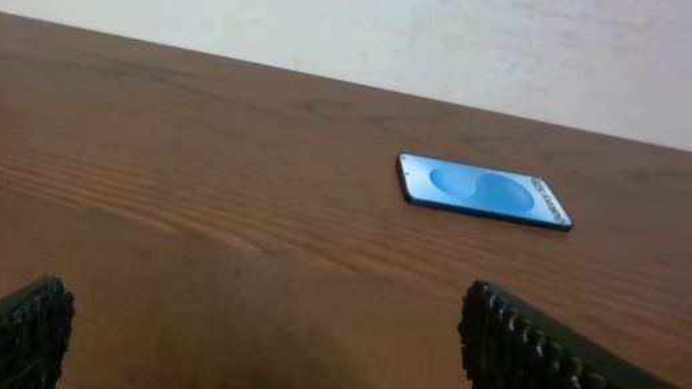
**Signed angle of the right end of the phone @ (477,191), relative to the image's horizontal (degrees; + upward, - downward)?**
-11

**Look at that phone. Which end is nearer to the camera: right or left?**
the left end

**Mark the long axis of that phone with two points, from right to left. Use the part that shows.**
(575,211) and (393,175)

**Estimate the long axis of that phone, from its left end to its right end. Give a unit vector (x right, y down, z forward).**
[0.97, 0.19, 0.13]

